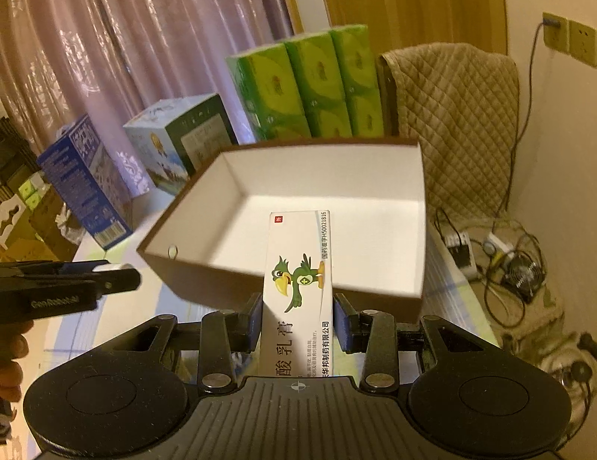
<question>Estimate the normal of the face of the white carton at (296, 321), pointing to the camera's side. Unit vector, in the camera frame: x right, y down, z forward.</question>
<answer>(-0.13, -0.44, -0.89)</answer>
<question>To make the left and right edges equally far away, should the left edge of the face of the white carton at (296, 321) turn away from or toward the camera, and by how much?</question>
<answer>Turn it 8 degrees toward the camera.</answer>
